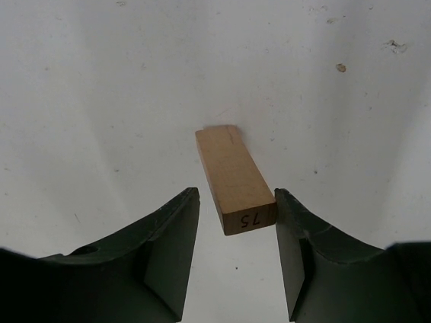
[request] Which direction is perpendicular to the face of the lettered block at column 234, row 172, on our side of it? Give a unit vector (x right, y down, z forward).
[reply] [-0.10, -0.80, -0.59]
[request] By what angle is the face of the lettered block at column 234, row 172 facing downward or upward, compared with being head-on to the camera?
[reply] up by 51 degrees
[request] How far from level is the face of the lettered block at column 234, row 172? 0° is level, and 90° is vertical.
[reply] 89 degrees
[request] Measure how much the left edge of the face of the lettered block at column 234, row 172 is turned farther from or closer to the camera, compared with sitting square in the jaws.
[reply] farther by 2 degrees
